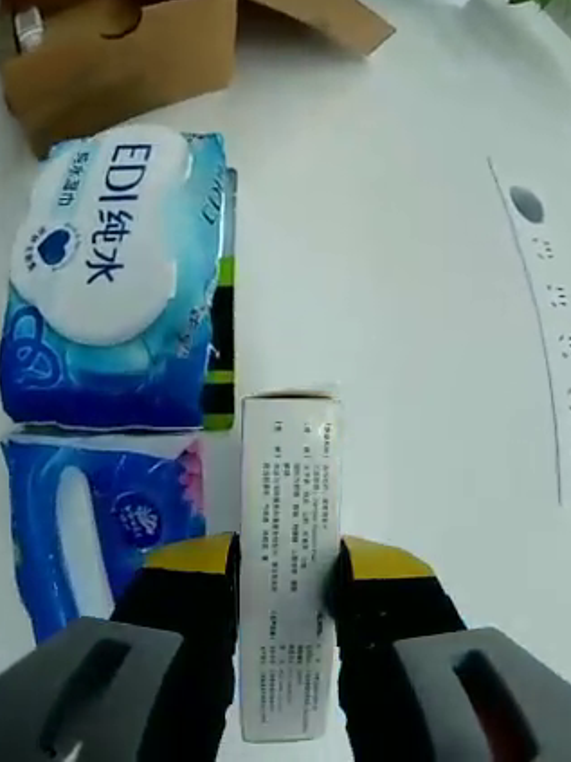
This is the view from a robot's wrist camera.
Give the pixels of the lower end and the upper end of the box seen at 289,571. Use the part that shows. 289,743 and 289,394
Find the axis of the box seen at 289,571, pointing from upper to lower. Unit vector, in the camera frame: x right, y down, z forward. (0.00, 0.99, -0.13)
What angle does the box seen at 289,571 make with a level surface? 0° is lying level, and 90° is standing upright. 0°
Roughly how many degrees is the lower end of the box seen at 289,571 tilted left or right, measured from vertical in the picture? 0°
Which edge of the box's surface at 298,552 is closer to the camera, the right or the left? left
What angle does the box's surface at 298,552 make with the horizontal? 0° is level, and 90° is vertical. 3°
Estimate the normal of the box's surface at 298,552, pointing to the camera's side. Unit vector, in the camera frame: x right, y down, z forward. (0.13, -0.17, -0.98)
